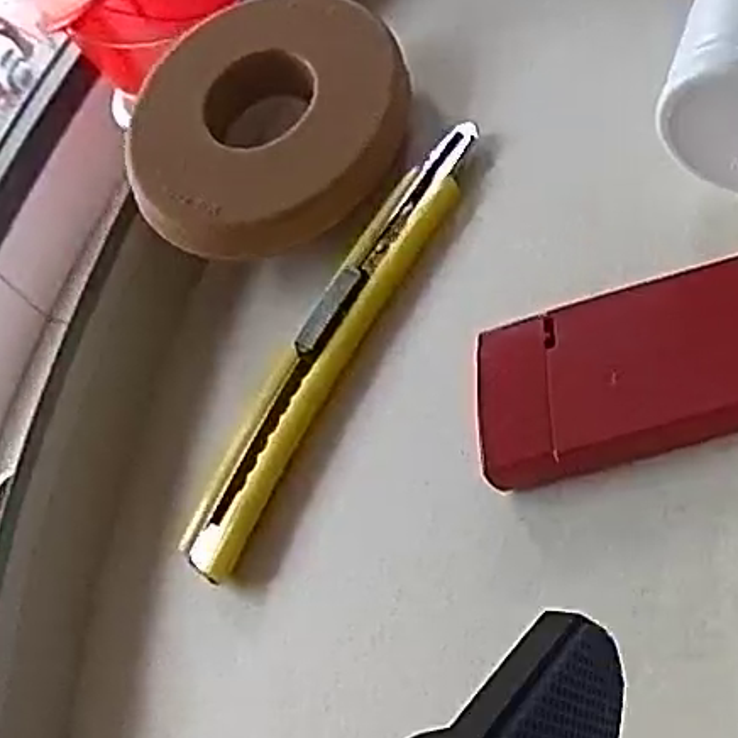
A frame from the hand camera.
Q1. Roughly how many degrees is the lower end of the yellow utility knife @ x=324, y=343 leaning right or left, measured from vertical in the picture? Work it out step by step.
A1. Ends: lower x=196, y=571; upper x=475, y=128
Result: 32° left

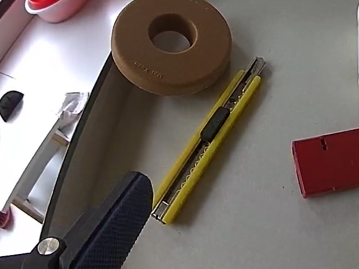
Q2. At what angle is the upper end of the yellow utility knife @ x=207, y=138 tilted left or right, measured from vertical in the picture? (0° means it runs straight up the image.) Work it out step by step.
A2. Ends: upper x=261, y=57; lower x=156, y=219
Result: 33° right

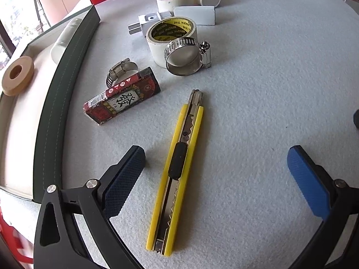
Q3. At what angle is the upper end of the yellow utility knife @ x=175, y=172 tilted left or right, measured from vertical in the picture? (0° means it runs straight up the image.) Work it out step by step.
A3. Ends: upper x=198, y=89; lower x=157, y=254
Result: 14° right

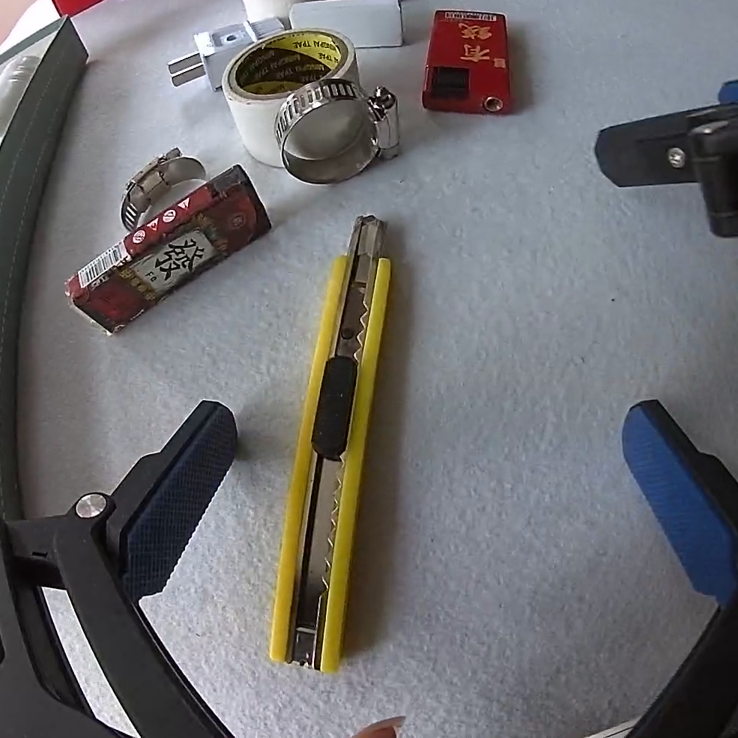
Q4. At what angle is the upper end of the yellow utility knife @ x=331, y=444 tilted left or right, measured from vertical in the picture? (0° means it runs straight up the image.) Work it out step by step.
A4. Ends: upper x=370, y=216; lower x=306, y=669
Result: 8° right

